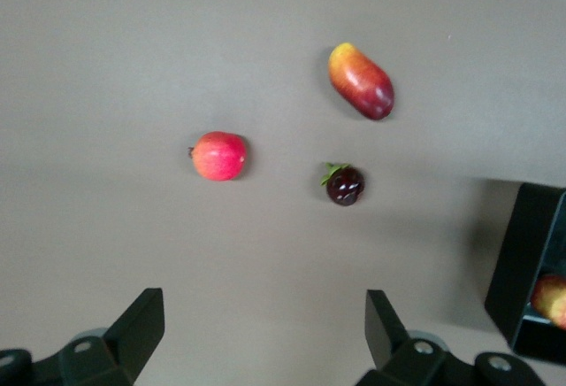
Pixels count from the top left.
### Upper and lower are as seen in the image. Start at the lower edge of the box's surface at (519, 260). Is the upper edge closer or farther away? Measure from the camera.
farther away

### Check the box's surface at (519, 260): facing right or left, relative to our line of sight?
left

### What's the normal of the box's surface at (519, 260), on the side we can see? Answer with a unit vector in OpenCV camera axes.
x=-0.97, y=-0.20, z=0.15

